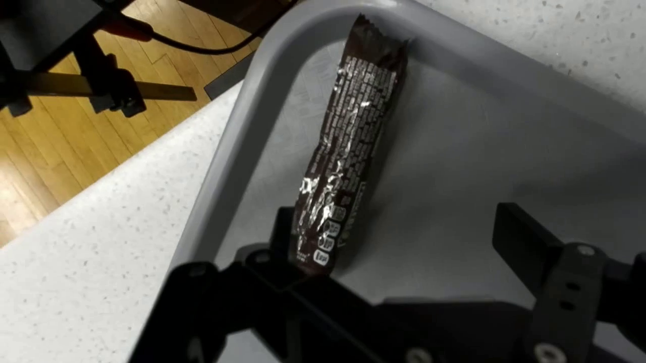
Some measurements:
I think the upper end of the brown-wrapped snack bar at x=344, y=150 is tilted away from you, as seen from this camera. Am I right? No.
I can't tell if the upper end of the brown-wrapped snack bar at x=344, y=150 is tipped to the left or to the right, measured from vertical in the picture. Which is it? Right.
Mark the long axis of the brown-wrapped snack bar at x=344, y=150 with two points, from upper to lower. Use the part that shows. x=384, y=21 and x=307, y=272
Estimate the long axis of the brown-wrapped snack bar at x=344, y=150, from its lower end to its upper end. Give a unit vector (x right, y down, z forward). [0.28, -0.93, -0.26]
